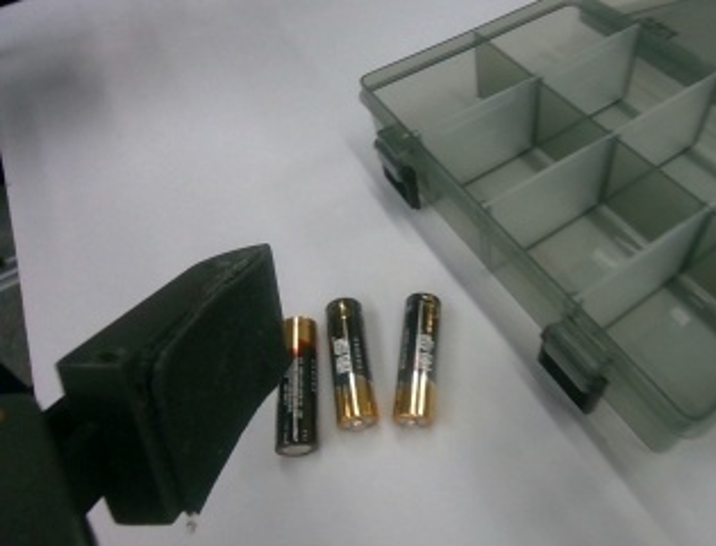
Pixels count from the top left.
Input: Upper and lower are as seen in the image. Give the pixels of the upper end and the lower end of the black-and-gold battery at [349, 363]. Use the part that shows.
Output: [342, 298] and [357, 429]
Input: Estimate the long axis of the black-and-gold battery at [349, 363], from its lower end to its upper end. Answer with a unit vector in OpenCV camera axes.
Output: x=-0.11, y=-0.81, z=0.58
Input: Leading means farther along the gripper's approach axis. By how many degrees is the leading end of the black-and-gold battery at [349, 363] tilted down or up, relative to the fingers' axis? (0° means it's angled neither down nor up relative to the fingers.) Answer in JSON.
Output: {"direction": "up", "degrees": 39}
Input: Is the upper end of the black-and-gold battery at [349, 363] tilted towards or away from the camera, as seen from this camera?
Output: Away
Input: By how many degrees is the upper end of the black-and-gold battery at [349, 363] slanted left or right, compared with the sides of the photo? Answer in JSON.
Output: {"direction": "left", "degrees": 7}
